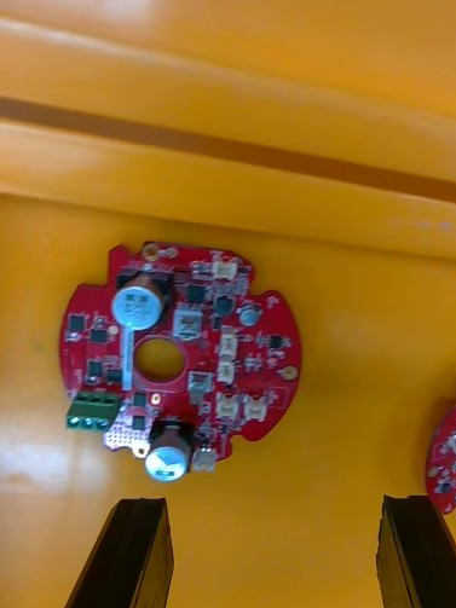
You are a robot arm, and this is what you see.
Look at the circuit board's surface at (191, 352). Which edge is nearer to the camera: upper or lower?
Upper
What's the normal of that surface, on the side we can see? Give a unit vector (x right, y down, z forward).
x=-0.04, y=0.36, z=-0.93
